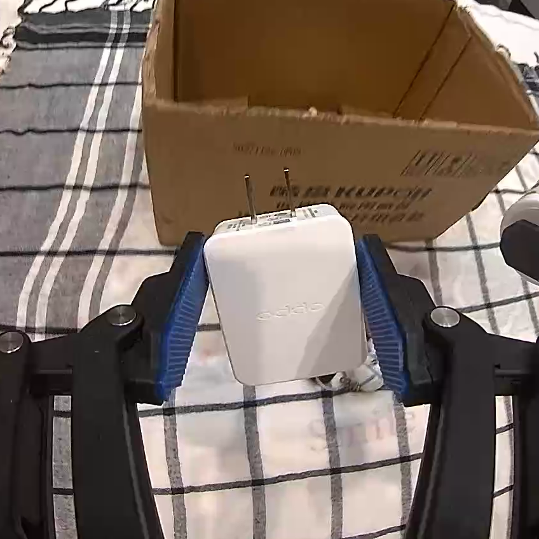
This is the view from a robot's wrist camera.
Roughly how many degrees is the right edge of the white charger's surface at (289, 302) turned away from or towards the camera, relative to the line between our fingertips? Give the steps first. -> Normal (right, down, forward): (-0.02, 0.32, -0.95)
Line between the fingertips: (1.00, 0.01, -0.02)
Result: 0 degrees.
